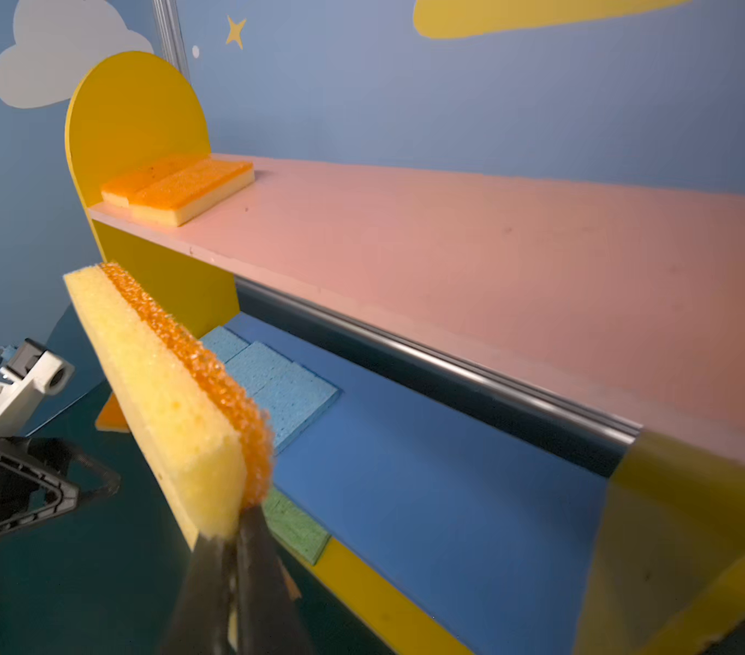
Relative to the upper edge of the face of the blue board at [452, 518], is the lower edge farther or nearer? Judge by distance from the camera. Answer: nearer
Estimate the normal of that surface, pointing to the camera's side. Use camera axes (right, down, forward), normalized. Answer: x=0.03, y=-0.77, z=-0.64
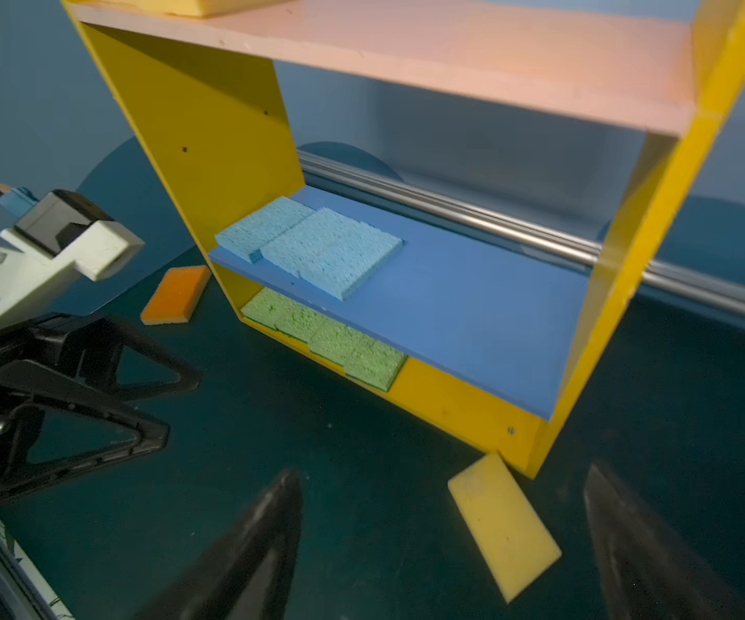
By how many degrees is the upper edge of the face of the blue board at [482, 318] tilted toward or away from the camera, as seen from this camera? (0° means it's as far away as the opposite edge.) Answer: 39° away
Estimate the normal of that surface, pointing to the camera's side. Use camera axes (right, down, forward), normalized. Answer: x=-0.12, y=-0.65, z=-0.75
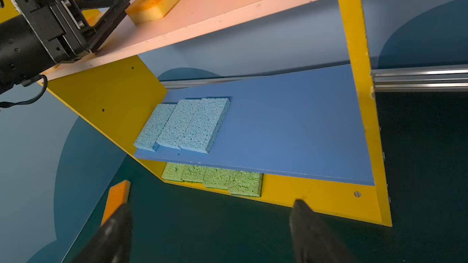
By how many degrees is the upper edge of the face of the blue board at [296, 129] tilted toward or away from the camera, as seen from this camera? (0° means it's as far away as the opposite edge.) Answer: 33° away
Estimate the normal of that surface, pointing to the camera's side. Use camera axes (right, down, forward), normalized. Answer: x=-0.43, y=-0.53, z=-0.73
